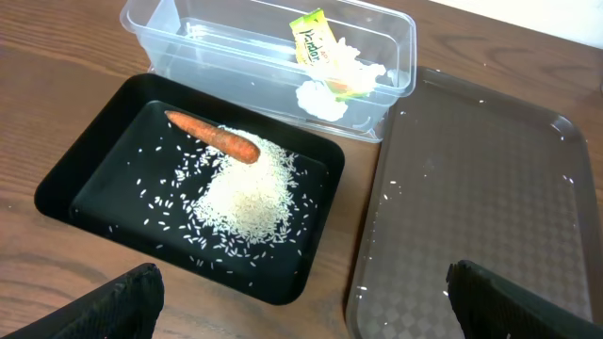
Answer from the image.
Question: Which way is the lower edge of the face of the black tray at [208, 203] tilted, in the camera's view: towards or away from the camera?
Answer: Towards

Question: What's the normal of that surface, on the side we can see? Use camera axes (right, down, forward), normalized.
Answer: x=0.13, y=-0.42, z=-0.90

